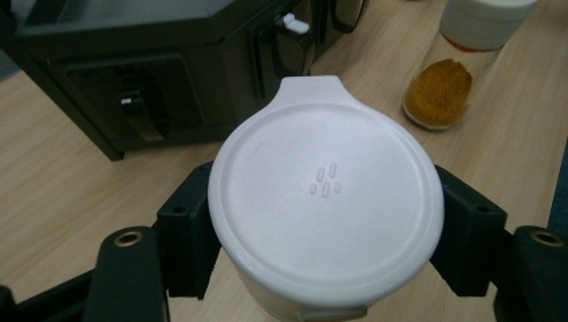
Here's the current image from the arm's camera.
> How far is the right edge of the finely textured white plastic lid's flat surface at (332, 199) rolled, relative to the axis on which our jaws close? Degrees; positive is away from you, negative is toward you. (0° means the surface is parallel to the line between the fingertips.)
-1
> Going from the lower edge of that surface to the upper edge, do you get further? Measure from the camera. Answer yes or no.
Yes
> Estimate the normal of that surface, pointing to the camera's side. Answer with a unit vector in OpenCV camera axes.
(-0.02, -0.54, -0.84)
